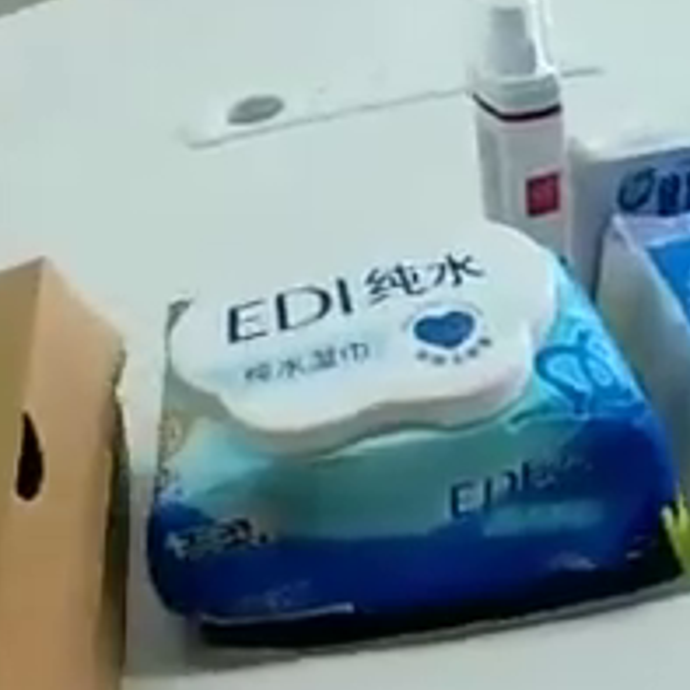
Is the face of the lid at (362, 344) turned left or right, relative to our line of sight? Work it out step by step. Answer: Normal (right, down, forward): [-0.17, -0.77, -0.62]
Result: Left.
